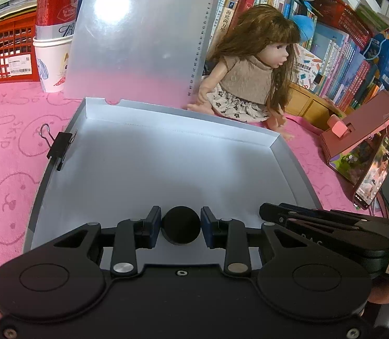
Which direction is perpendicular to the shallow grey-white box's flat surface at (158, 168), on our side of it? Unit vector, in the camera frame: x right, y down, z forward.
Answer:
(0.33, -0.62, -0.71)
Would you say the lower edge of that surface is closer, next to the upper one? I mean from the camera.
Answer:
Yes
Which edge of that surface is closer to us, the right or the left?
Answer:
Left
